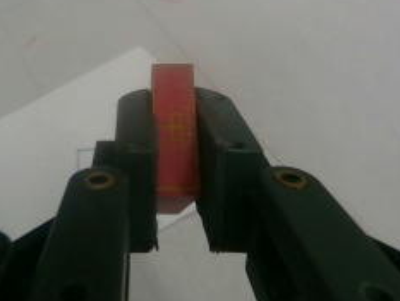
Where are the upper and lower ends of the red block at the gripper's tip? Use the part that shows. (171, 63) and (182, 199)
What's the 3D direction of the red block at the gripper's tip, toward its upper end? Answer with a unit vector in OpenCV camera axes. x=-0.09, y=-0.93, z=0.36
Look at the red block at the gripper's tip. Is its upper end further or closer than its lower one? further
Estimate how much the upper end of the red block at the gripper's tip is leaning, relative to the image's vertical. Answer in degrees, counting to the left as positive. 4
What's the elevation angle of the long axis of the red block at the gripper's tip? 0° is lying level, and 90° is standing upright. 3 deg
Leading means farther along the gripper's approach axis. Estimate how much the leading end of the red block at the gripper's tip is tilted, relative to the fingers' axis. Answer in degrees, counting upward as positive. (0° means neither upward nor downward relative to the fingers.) 43
